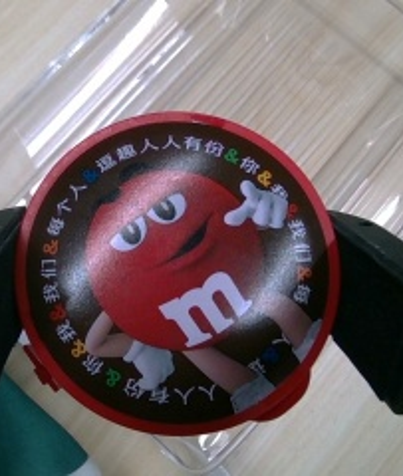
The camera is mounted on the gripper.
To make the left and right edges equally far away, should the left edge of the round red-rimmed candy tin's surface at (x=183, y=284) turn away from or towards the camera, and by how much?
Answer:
Turn it away from the camera by 5 deg.
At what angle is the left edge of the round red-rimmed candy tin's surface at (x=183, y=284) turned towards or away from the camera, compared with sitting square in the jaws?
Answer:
Away by 1 deg.
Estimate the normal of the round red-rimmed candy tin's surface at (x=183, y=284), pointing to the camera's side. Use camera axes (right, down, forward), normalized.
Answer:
[0.12, -0.10, -0.99]
